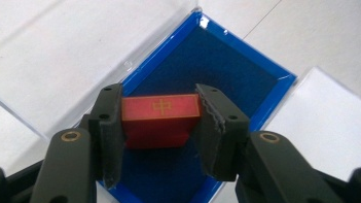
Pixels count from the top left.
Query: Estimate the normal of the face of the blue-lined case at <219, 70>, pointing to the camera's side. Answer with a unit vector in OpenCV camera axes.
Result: [0.18, -0.41, -0.89]
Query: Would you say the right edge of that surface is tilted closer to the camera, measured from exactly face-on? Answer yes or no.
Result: No
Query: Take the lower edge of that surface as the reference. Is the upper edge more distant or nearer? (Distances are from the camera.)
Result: More distant
